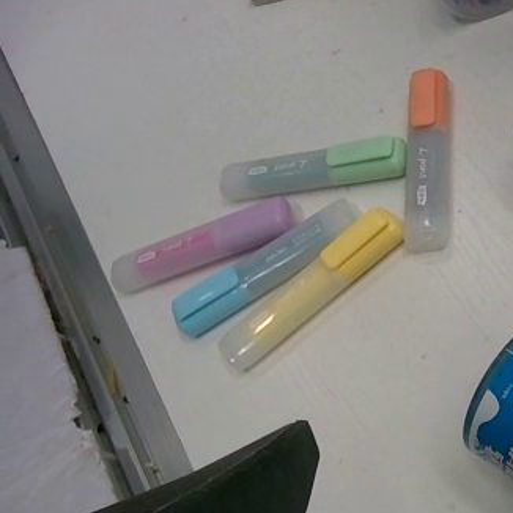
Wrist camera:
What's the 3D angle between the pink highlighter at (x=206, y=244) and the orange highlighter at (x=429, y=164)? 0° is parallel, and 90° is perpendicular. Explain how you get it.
Ends: right (x=294, y=212); left (x=111, y=280)
Axis, left to right (right, down, forward): (0.83, -0.33, -0.45)
Other ends: upper (x=430, y=69); lower (x=428, y=253)
Other axis, lower to upper: (0.11, -0.89, 0.45)
Result: 79°

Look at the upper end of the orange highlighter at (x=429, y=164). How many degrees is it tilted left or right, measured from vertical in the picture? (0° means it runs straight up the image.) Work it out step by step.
Ends: upper (x=430, y=69); lower (x=428, y=253)
Result: Right by 1°

